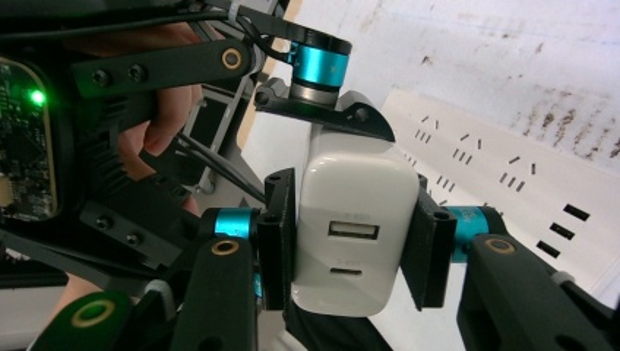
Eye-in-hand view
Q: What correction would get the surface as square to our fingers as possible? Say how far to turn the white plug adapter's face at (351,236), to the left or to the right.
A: Turn it left by 1 degree.
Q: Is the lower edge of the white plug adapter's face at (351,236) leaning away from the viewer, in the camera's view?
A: Yes.
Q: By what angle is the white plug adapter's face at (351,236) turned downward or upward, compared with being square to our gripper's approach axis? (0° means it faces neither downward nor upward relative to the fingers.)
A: Down by 2 degrees.
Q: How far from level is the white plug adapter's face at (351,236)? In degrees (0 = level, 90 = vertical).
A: 59 degrees.
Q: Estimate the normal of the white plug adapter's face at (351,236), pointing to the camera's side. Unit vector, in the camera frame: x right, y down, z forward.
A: [0.02, 0.35, -0.94]
